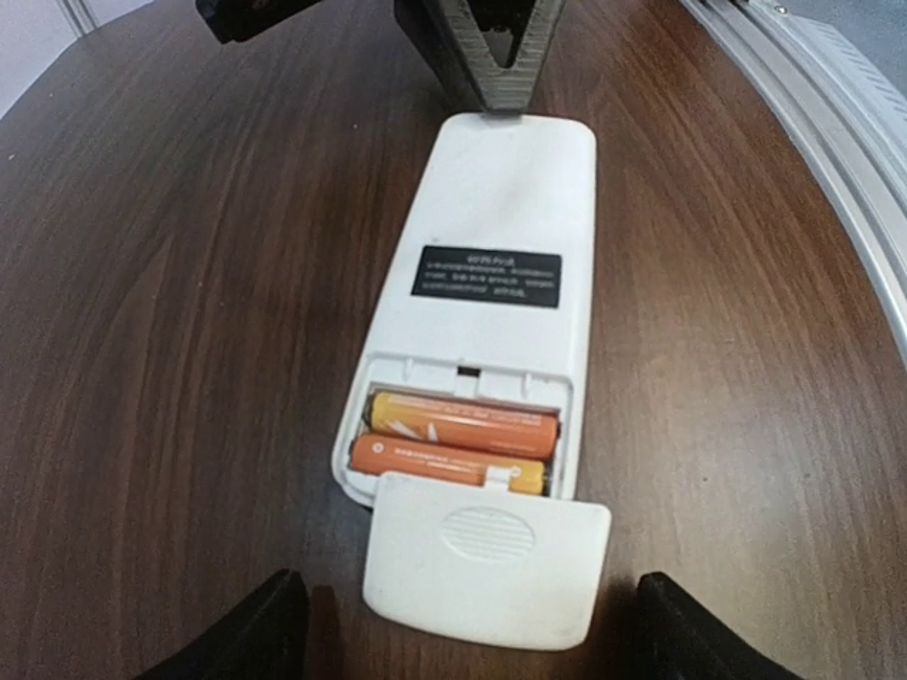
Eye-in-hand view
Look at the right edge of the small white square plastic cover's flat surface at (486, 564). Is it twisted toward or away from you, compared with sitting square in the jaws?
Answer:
Toward
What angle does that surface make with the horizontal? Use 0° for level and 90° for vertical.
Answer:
11 degrees
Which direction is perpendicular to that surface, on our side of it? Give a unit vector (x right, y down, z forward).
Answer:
[-0.18, -0.33, -0.93]
